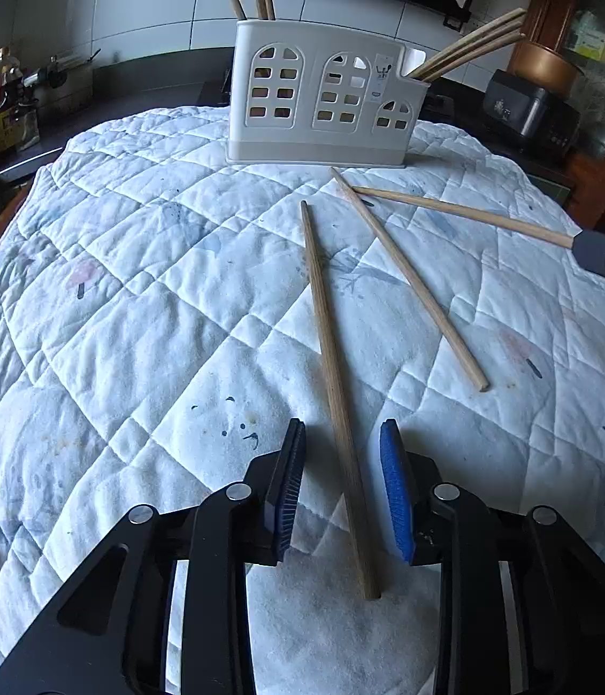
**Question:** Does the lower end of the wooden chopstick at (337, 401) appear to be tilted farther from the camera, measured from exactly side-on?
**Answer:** No.

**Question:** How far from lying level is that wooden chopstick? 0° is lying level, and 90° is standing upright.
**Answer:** 1°.

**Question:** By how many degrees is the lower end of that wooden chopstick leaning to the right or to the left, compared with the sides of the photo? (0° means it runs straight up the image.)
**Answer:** 10° right.

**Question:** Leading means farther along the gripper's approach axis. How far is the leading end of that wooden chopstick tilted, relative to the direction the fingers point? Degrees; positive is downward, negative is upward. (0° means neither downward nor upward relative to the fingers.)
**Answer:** -40

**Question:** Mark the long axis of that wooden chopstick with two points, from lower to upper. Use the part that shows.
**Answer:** (374, 599) and (304, 200)

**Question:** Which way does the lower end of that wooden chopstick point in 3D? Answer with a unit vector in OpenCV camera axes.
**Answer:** x=0.09, y=0.82, z=-0.57

